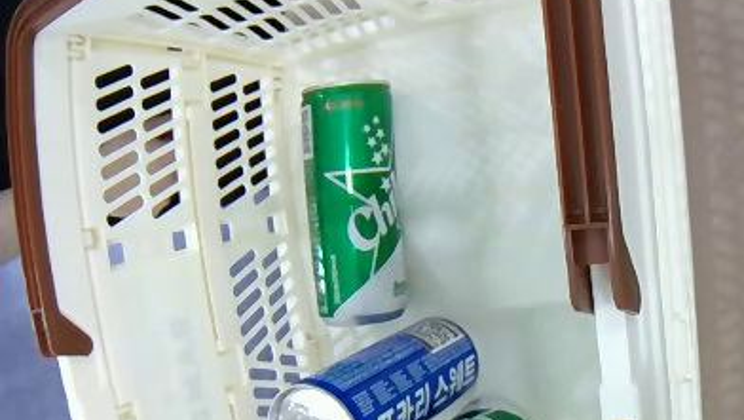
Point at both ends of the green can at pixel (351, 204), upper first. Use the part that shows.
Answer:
(342, 84) and (365, 323)
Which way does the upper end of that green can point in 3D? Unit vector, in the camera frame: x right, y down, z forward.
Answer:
[-0.11, -0.99, 0.03]
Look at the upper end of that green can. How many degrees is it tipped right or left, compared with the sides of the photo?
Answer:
Left by 6°
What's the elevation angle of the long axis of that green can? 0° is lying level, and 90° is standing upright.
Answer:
2°
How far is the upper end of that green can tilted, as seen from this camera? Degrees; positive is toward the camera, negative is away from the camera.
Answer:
-2
